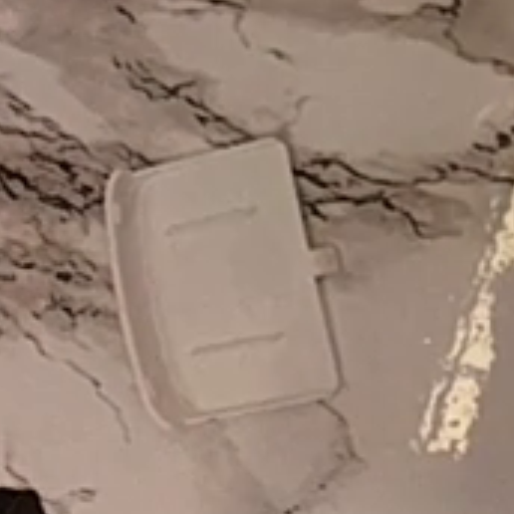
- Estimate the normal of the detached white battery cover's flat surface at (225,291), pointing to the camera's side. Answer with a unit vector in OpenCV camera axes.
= x=-0.22, y=-0.04, z=-0.98
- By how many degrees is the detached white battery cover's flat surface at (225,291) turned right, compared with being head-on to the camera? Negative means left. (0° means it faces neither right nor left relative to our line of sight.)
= -14
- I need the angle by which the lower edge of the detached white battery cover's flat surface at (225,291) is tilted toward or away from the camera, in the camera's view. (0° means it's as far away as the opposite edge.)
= 0°
